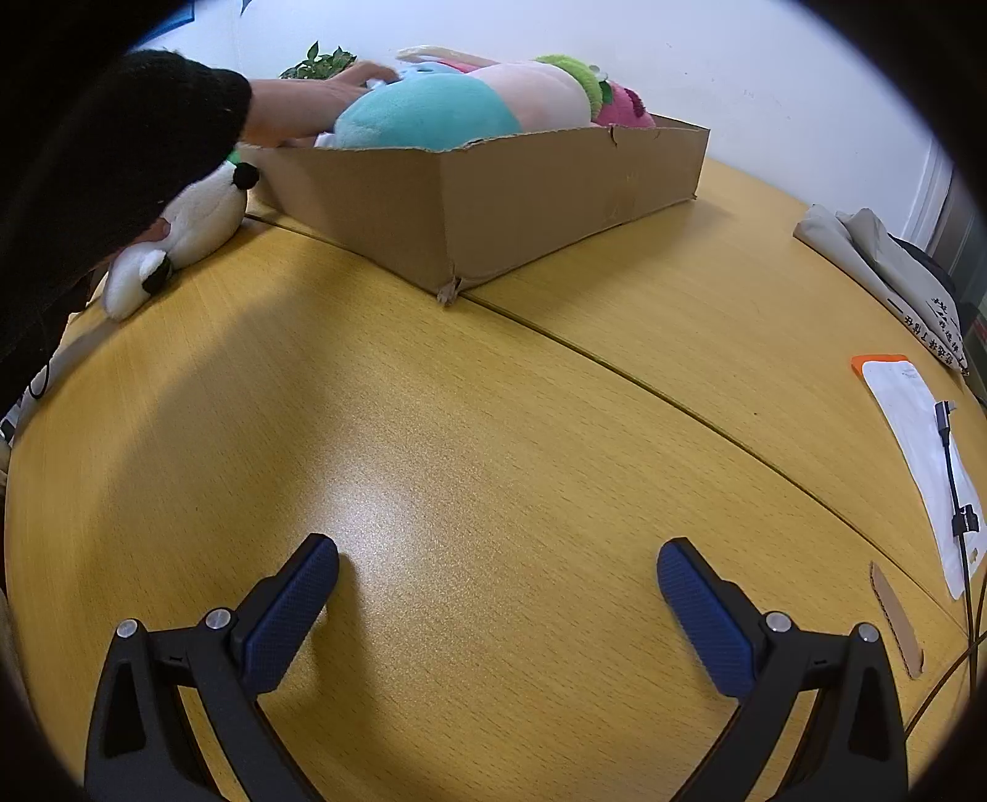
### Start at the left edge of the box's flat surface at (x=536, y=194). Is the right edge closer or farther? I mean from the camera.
farther

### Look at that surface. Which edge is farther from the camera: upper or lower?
the lower edge

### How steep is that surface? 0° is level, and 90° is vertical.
86 deg

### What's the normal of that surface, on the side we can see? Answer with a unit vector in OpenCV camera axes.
[0.68, 0.61, -0.42]

